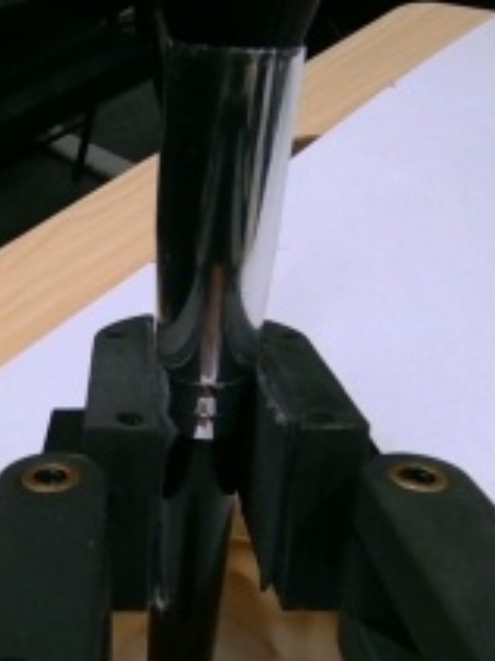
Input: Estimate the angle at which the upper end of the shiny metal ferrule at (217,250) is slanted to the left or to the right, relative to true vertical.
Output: 8 degrees right.
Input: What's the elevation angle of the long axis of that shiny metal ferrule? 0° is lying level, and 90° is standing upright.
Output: 73 degrees.
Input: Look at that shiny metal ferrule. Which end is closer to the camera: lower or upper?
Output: Upper.
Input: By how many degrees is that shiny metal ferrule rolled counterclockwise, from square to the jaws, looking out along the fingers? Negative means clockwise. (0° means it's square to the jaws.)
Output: -1
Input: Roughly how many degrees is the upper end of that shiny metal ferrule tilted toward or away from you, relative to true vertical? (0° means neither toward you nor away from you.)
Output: 15 degrees away.
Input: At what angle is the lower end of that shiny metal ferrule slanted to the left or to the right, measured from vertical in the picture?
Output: 4 degrees left.
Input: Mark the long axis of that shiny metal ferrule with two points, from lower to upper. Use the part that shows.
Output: (204,438) and (231,44)
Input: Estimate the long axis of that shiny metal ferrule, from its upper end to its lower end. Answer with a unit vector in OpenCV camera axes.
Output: x=-0.08, y=0.88, z=0.46
